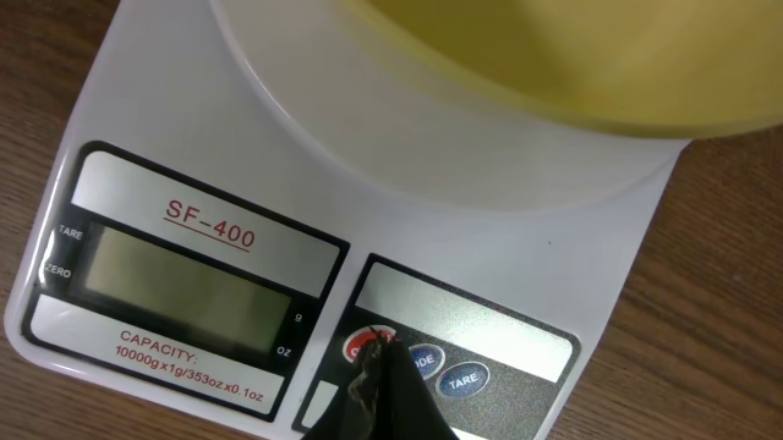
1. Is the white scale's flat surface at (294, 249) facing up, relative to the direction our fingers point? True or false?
true
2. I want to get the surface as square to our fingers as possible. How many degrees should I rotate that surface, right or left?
turn it 6 degrees left
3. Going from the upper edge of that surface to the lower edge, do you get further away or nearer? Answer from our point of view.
further away
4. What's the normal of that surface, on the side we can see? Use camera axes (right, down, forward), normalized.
[0.09, 0.16, -0.98]
